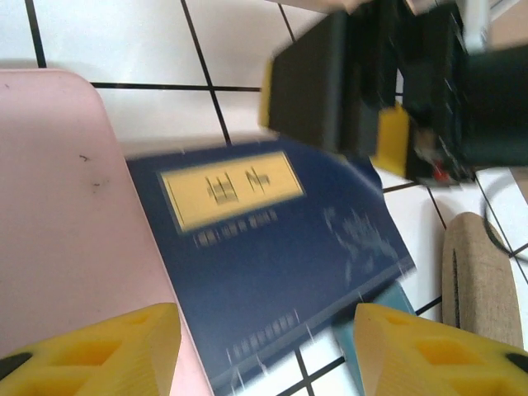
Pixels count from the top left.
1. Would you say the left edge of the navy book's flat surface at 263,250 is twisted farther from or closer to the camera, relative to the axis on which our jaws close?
Closer
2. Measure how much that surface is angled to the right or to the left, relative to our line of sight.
27° right
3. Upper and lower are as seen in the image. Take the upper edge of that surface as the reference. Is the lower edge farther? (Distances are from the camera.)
No
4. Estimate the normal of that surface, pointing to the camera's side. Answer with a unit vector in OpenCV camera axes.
(0.44, -0.36, -0.82)
